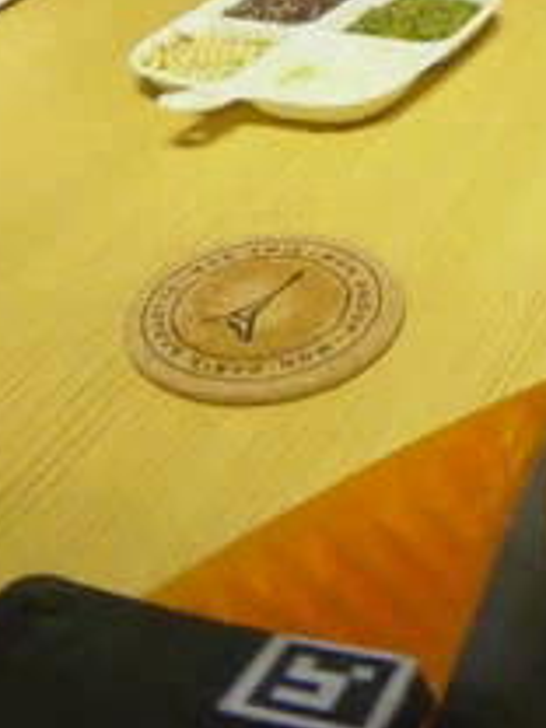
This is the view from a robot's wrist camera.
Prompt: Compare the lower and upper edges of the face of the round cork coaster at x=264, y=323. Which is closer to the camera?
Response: the lower edge

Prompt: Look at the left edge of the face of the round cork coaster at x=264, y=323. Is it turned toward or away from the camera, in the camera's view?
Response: away from the camera

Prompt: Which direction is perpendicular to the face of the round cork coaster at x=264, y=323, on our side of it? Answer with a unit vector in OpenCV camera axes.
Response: (-0.25, -0.74, -0.63)

